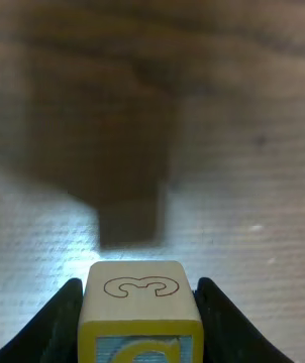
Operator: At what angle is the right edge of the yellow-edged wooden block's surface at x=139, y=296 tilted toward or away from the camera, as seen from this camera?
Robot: 0 deg.
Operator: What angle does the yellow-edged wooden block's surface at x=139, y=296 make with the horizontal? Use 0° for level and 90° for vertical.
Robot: 88 deg.
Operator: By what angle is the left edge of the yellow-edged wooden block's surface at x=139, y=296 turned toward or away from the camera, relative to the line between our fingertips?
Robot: Away by 1 deg.
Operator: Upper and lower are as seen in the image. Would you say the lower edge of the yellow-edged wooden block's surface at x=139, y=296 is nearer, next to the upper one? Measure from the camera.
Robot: Yes.
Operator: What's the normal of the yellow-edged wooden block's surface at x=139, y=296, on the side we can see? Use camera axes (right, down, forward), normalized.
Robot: [0.01, -0.97, -0.23]
